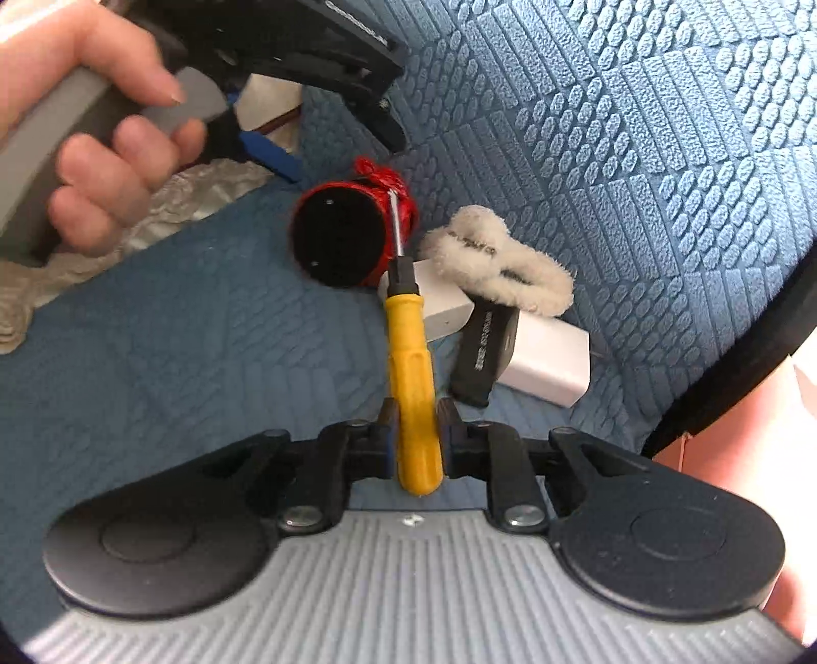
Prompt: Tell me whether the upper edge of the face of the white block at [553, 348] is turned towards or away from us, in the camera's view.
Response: away

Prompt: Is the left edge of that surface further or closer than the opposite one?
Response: closer

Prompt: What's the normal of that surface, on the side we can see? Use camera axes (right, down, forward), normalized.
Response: (0.15, -0.51, -0.85)

